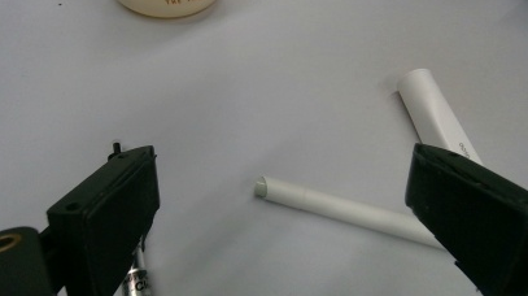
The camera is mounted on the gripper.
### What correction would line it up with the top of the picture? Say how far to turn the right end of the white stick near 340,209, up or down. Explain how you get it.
Ends: right 444,238; left 255,185
Result: Turn it 16 deg up.

